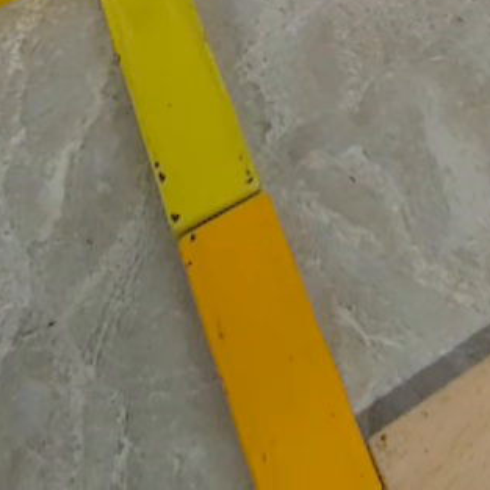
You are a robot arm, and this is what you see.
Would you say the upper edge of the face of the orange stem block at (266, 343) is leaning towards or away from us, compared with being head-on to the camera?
away from us
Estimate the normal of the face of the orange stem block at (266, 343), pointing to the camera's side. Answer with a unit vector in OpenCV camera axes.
[-0.08, -0.26, -0.96]
